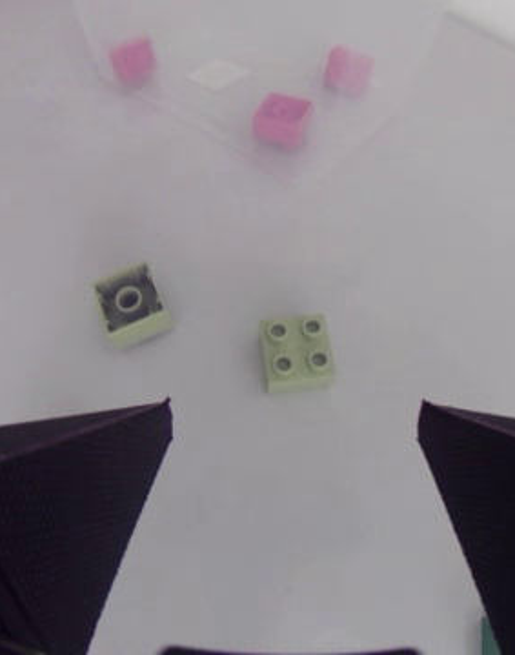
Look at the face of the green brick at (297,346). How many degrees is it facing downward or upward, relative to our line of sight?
Up by 17 degrees

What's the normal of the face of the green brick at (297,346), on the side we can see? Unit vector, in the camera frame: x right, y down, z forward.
[-0.09, -0.34, -0.94]

